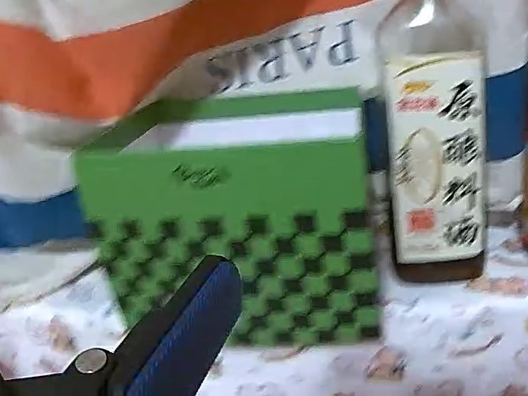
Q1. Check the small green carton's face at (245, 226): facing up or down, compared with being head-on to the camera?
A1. down

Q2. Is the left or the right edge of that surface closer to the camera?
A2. the right edge

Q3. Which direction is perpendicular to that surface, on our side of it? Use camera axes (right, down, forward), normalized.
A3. (-0.17, 0.41, -0.90)

